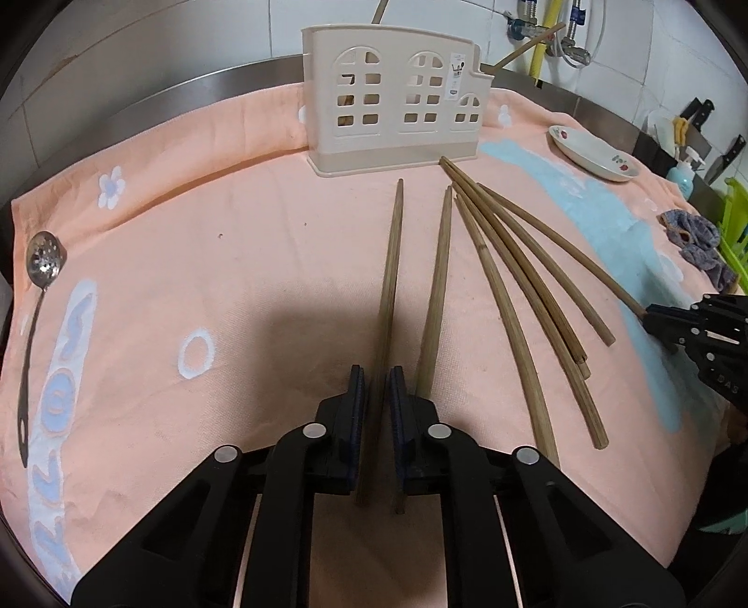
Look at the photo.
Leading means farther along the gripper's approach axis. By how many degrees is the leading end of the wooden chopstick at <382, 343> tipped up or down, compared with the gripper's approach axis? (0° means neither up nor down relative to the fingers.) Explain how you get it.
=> Ends: upper <401, 179>; lower <361, 505>
Axis, lower to upper (right, down, forward): x=0.12, y=-0.78, z=0.62
Fingers: x=0.00, y=-0.27, z=0.96
Result: up by 36°
